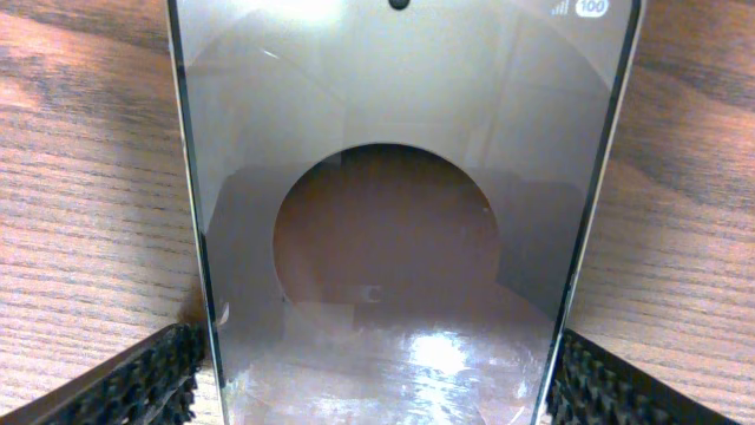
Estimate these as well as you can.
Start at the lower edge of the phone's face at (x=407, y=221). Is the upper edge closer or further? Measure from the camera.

closer

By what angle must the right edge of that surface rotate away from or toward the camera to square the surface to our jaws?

0°

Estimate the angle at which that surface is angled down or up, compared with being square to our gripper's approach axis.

up by 6°

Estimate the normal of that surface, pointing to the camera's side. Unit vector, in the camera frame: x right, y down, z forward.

(-0.01, 0.34, -0.94)

